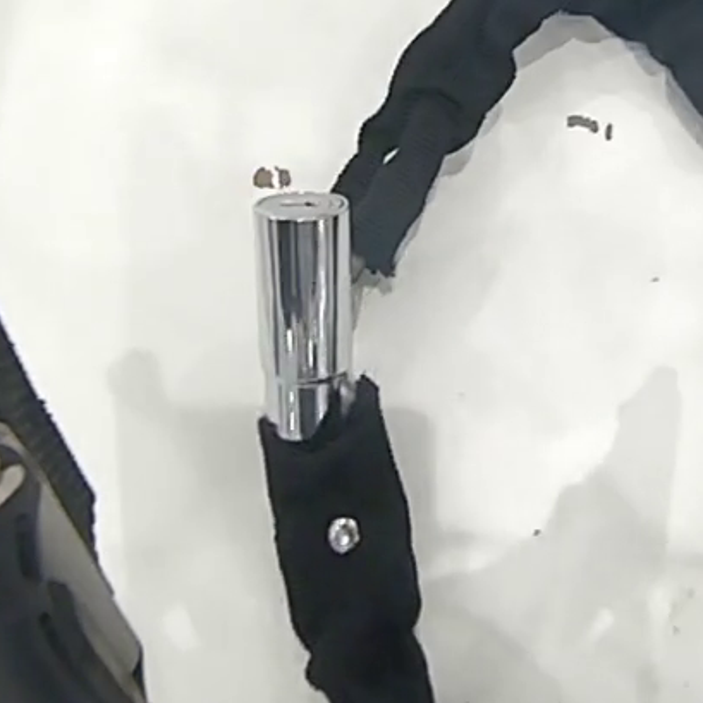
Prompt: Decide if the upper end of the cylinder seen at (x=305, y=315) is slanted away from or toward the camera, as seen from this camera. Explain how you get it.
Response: Ends: upper (x=306, y=193); lower (x=304, y=440)
Axis, lower to upper (right, down, forward): (0.02, -0.93, -0.37)
Result: toward

